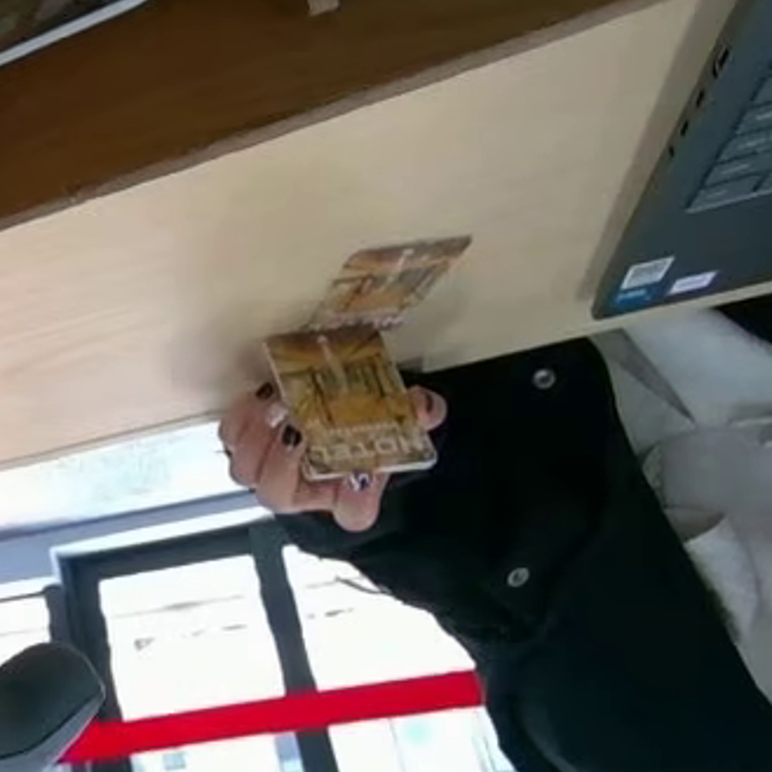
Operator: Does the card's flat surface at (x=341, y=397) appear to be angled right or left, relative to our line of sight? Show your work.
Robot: Normal (right, down, forward): [0.32, -0.63, -0.71]
Result: right
